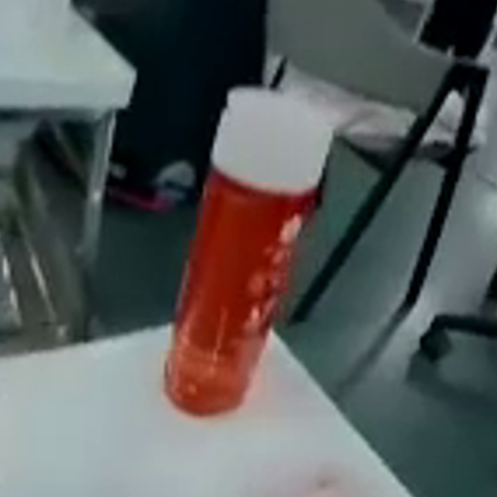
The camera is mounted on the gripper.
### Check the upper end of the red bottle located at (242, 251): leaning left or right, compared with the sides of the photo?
right

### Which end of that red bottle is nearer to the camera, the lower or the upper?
upper

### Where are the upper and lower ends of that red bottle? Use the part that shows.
(287, 94) and (194, 414)

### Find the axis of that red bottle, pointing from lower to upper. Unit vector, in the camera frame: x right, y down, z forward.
(0.24, -0.80, -0.55)

